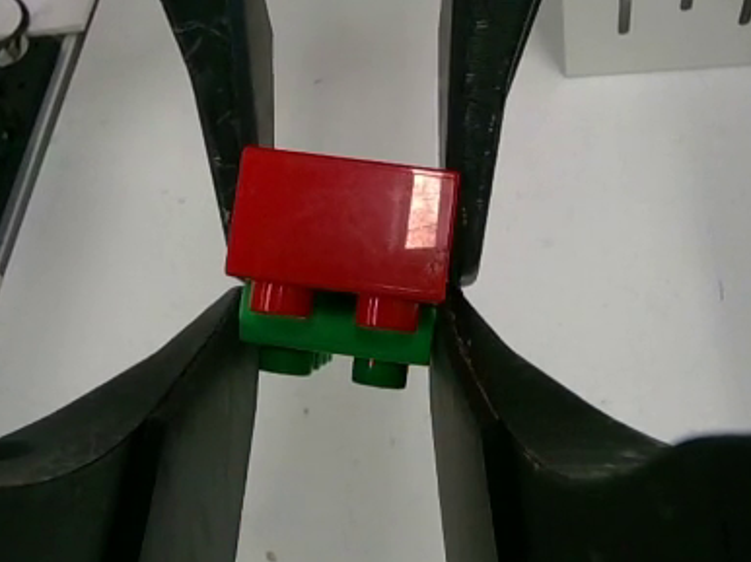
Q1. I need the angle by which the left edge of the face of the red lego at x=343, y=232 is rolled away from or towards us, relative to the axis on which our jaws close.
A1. Away from us by 2 degrees.

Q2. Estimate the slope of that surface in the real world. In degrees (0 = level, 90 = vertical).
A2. 24 degrees.

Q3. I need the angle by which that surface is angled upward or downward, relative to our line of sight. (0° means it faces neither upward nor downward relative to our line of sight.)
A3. Upward by 7 degrees.

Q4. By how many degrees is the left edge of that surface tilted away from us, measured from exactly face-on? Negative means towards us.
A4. 5

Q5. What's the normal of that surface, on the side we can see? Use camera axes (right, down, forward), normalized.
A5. (-0.04, -0.06, -1.00)

